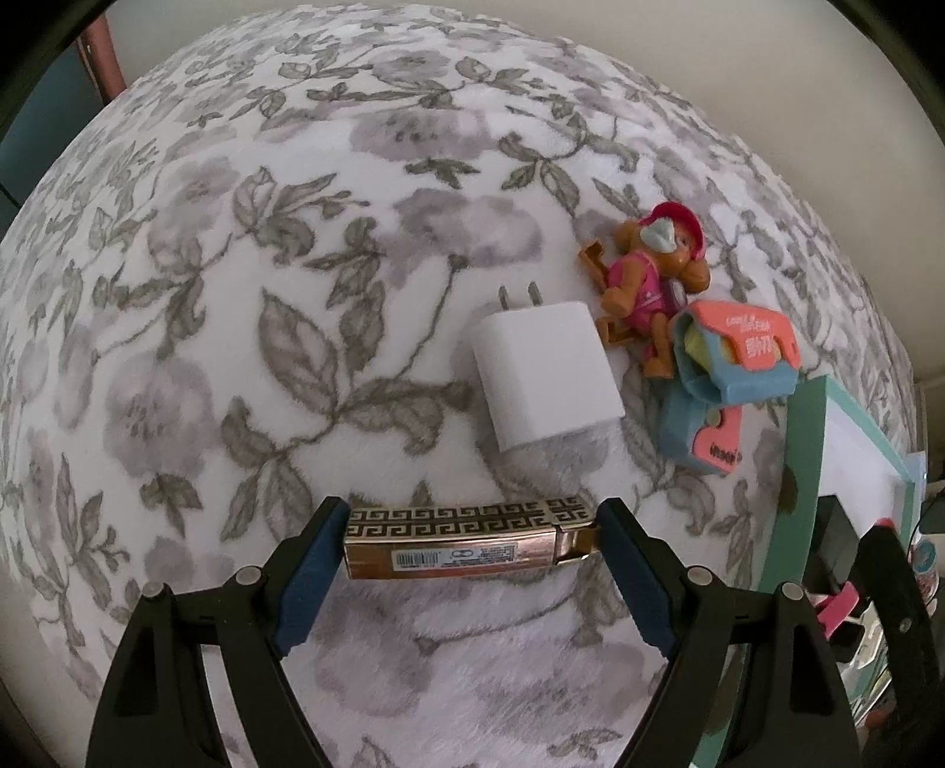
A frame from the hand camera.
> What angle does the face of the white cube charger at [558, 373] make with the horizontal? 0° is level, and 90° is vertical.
1 degree
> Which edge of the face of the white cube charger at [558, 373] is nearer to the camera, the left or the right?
Left
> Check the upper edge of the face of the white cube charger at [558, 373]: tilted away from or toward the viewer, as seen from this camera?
Away
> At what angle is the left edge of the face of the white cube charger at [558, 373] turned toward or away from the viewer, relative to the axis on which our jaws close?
Toward by 6 degrees
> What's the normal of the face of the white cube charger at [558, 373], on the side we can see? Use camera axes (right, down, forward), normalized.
(0.13, -0.27, -0.95)
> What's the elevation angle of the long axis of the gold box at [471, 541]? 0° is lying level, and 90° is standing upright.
0 degrees
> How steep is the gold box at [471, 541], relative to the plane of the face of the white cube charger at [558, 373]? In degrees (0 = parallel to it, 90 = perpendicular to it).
0 degrees
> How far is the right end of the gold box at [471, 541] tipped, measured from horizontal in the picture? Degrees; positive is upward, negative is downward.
5
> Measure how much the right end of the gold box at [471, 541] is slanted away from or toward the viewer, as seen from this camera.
Away by 8 degrees
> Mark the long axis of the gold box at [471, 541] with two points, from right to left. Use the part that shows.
[596, 525] and [344, 546]
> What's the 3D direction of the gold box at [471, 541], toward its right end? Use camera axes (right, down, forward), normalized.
(0.99, -0.03, 0.15)
